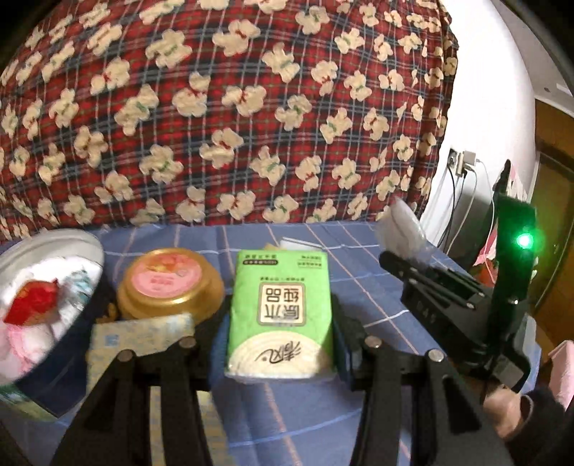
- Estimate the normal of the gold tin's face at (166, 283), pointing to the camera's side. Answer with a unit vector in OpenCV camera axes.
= x=0.16, y=-0.88, z=-0.45
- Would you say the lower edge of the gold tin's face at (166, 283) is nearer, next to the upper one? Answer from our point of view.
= yes
